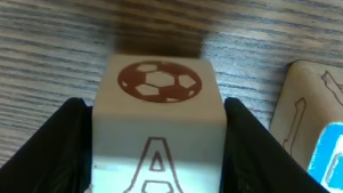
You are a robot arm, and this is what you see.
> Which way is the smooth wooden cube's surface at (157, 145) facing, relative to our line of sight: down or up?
Down
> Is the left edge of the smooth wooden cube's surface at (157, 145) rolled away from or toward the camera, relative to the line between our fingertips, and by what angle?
3° away from the camera
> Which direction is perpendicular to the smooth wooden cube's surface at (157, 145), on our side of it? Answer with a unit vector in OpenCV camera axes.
(0.02, 0.39, -0.92)
